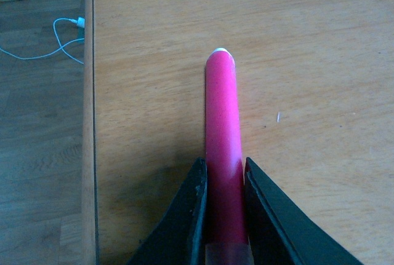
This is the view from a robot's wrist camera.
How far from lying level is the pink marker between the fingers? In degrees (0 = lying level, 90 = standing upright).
4°.

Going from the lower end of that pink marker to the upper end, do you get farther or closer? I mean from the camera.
Farther.

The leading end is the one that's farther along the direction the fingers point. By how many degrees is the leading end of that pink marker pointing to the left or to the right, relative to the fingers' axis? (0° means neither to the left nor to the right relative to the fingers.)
1° right.

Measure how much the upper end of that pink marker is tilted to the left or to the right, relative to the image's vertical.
2° left.

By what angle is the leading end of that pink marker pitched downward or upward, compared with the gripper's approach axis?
22° up.

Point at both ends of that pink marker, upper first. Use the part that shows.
column 219, row 48 and column 228, row 264

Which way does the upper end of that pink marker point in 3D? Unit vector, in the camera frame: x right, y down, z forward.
[0.03, -0.82, 0.58]

